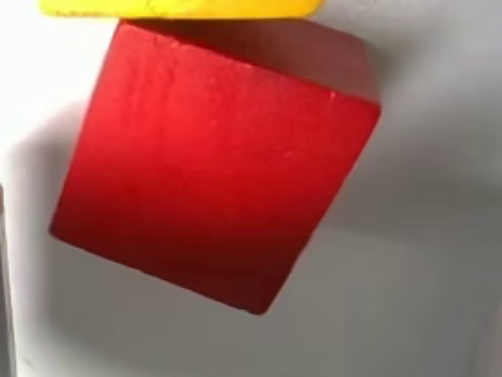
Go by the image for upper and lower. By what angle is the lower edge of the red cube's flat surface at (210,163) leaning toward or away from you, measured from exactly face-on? 22° away
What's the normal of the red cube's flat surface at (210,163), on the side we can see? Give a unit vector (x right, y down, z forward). x=0.01, y=0.40, z=-0.92
